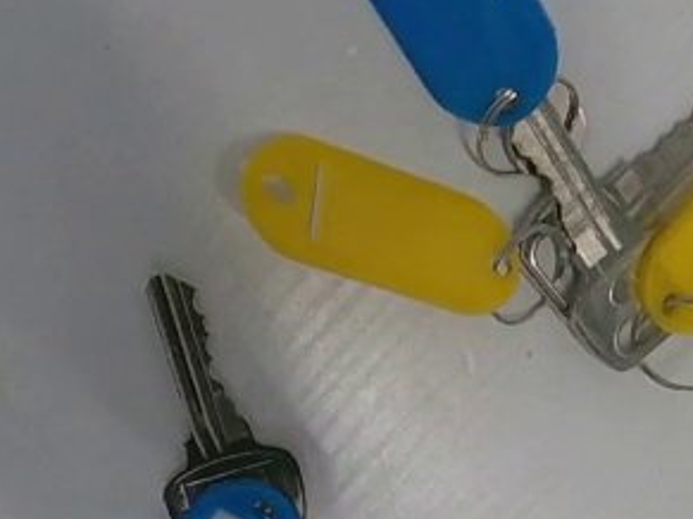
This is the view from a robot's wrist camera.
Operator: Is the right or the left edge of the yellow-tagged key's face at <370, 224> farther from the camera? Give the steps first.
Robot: Normal (right, down, forward): (0.38, -0.37, -0.85)
Result: right
